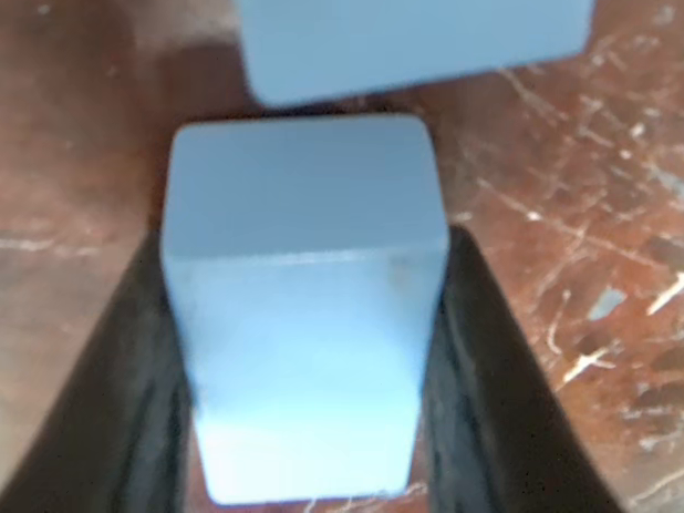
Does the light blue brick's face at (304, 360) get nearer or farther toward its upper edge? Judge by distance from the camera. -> Nearer
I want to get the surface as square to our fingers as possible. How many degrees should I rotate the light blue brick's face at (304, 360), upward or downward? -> Turn it up by 7 degrees
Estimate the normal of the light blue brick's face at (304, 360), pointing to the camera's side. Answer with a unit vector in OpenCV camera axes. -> x=0.08, y=0.87, z=-0.48
